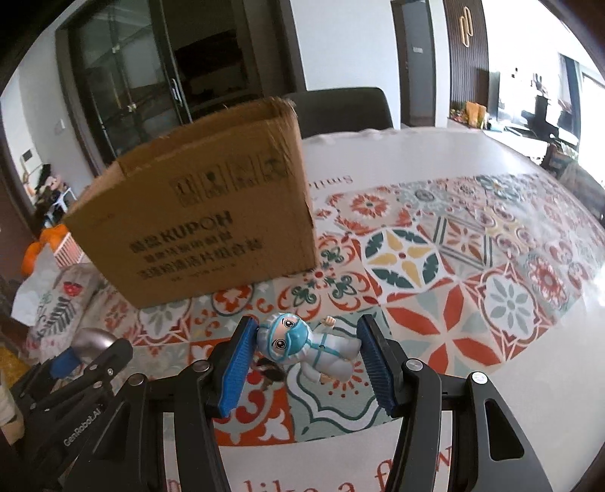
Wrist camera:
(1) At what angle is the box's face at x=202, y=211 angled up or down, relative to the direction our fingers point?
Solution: 32° down
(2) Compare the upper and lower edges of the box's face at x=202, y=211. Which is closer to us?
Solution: The upper edge
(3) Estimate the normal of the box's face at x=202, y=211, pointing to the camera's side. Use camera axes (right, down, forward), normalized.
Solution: (0.16, 0.68, -0.72)
